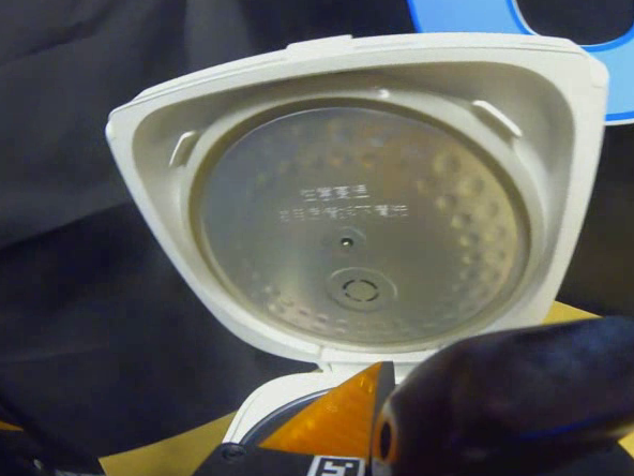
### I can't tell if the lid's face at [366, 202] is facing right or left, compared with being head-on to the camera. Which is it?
Left.

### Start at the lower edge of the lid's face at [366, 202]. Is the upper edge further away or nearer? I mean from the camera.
Nearer.

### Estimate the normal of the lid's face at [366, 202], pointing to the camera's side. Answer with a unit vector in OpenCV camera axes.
(-0.25, 0.62, -0.75)

